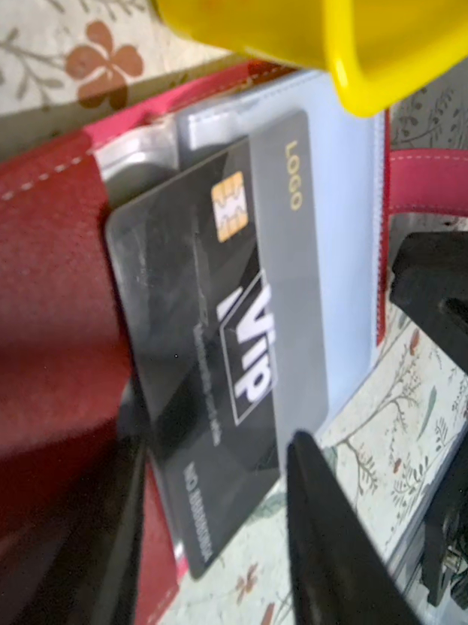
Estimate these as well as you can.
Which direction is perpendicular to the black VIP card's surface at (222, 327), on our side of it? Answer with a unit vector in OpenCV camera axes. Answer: [0.75, 0.32, -0.57]
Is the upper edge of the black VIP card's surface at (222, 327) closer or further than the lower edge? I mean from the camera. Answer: closer
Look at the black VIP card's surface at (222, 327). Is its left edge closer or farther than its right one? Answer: closer
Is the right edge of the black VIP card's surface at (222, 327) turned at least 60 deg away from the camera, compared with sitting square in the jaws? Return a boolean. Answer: false
